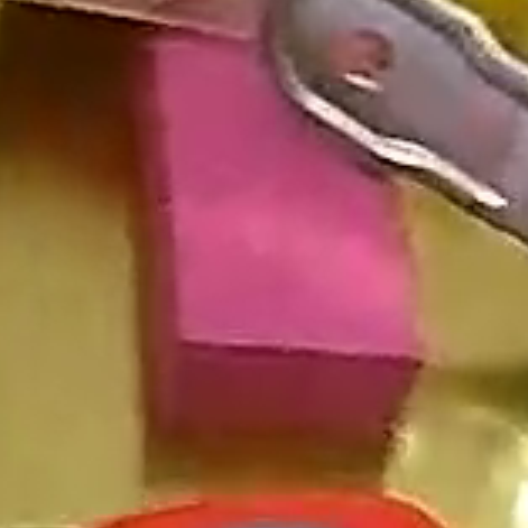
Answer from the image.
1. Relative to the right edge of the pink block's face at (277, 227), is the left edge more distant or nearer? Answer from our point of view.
nearer
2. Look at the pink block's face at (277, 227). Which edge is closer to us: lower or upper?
lower
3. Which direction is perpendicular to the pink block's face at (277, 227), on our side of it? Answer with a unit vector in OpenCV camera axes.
(0.19, -0.51, -0.84)
